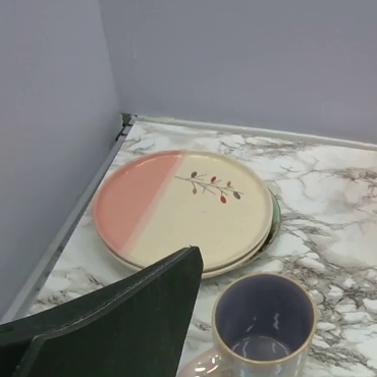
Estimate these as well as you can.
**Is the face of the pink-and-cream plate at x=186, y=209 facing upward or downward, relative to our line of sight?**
Upward.

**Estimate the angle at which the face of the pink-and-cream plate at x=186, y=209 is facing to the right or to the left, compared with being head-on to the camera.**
5° to the left.

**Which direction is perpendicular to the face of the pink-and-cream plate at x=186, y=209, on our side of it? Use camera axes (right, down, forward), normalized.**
(-0.06, -0.71, -0.70)

